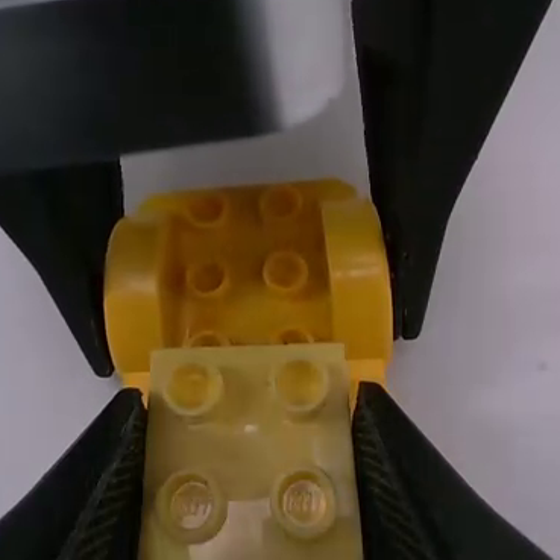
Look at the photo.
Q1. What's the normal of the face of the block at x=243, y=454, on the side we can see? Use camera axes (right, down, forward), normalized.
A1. (-0.03, -0.45, -0.89)

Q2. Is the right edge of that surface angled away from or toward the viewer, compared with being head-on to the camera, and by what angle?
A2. 5° toward the viewer

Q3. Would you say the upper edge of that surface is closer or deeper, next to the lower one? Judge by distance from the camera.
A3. deeper

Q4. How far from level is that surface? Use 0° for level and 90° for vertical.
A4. 3°

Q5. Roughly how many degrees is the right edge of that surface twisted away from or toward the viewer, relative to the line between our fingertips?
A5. 3° toward the viewer

